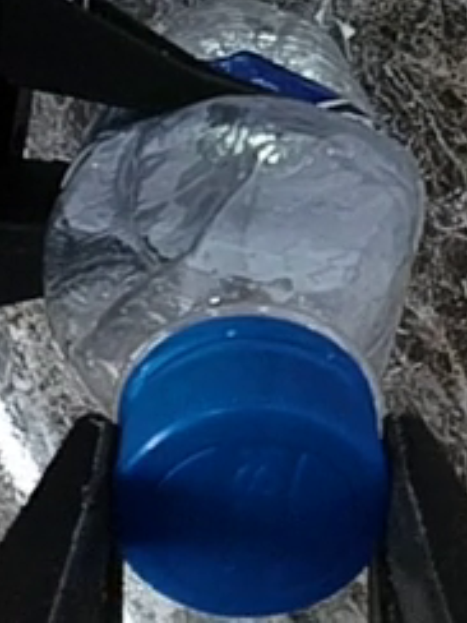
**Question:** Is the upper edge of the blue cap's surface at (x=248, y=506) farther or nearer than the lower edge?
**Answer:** nearer

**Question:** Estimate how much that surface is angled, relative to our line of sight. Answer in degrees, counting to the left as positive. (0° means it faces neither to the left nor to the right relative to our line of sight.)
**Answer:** 0

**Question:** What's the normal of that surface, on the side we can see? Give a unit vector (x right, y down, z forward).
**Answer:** [-0.02, 0.34, -0.94]

